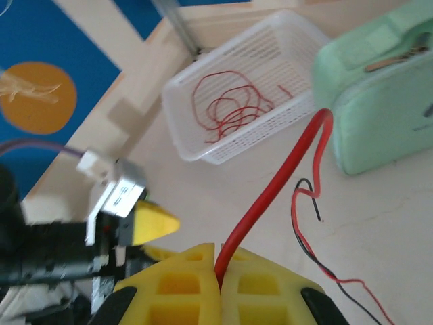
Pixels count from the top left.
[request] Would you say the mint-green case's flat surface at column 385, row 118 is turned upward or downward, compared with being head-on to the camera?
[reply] downward
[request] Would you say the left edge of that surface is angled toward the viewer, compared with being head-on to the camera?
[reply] yes
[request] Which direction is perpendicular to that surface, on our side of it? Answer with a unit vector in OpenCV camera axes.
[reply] x=0.18, y=0.79, z=-0.58
